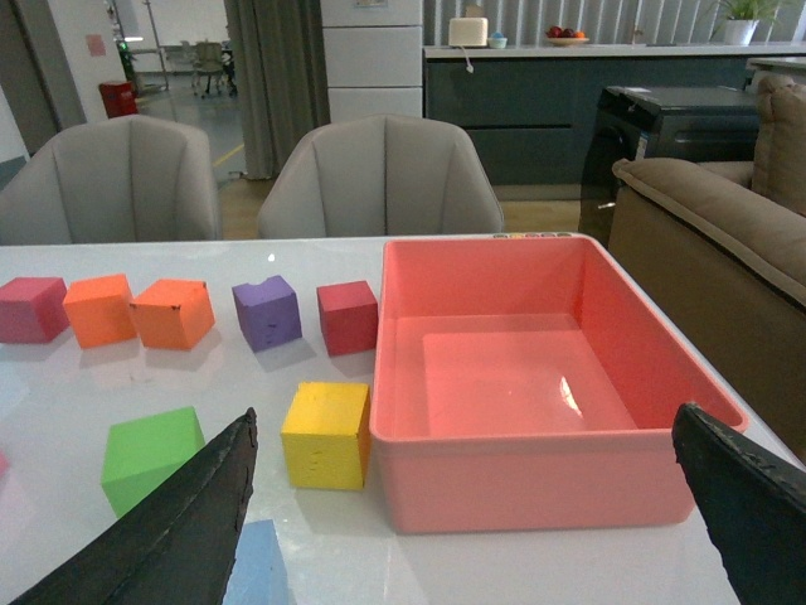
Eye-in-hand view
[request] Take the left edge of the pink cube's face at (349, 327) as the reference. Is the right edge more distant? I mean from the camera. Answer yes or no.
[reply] Yes
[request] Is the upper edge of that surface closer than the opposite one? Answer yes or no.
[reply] Yes
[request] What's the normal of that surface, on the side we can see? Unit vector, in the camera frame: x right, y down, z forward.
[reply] x=0.23, y=0.50, z=-0.84
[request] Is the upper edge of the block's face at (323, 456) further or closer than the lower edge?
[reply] Closer
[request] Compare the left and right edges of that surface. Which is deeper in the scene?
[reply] Left
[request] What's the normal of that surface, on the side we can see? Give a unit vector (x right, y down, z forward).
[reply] x=-0.09, y=0.49, z=-0.87
